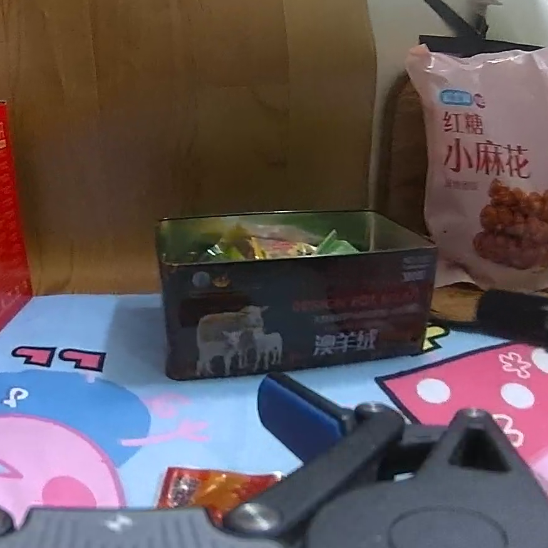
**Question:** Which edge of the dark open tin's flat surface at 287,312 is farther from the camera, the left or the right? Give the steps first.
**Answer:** Normal (right, down, forward): [0.26, 0.33, -0.91]
Result: Right

